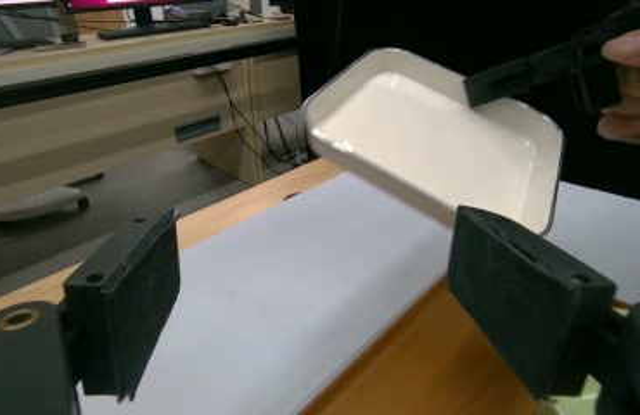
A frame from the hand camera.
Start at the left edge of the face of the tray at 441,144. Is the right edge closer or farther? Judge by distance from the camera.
farther
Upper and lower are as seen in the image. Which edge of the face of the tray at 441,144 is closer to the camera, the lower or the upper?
the lower edge
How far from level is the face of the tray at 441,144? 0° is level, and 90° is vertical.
26°
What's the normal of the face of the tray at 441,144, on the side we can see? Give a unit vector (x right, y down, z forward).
(0.24, -0.60, -0.76)
